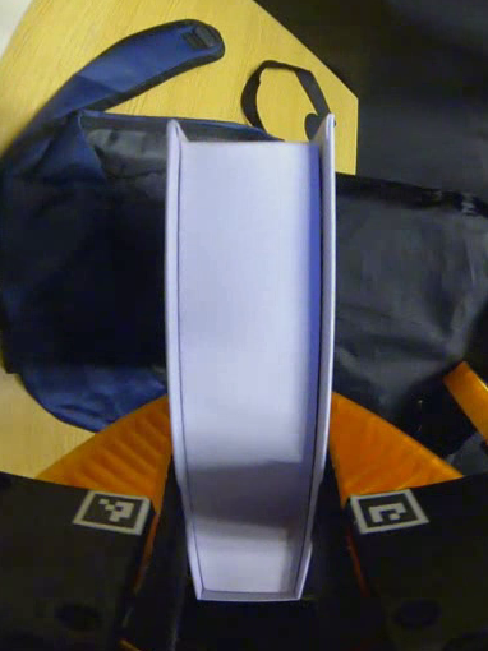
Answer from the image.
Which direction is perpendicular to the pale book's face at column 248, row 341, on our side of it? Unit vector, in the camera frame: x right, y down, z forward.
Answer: x=0.02, y=0.22, z=-0.97
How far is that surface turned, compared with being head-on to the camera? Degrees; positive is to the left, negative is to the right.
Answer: -2
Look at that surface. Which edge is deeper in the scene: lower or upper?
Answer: The lower edge
